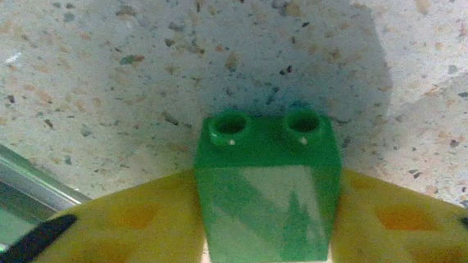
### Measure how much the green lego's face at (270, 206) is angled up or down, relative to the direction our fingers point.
Down by 1 deg.

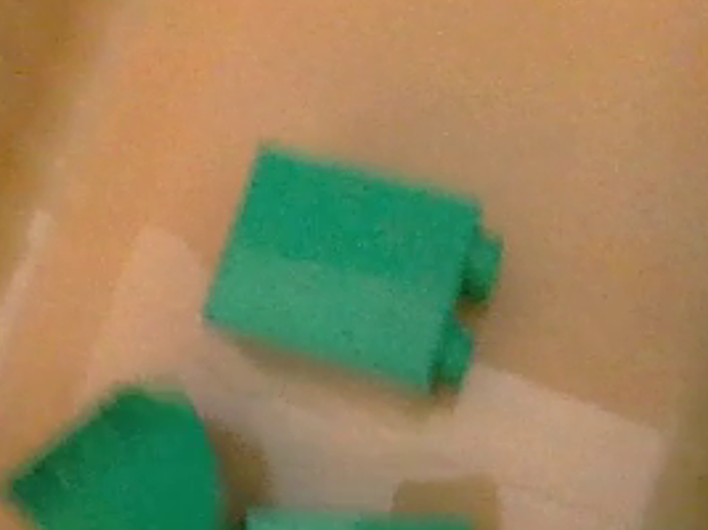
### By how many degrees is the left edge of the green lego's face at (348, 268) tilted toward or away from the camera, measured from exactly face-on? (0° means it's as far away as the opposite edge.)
Away from the camera by 6 deg.

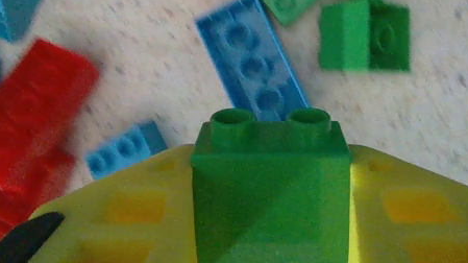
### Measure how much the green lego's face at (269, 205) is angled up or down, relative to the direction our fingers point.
Up by 18 deg.

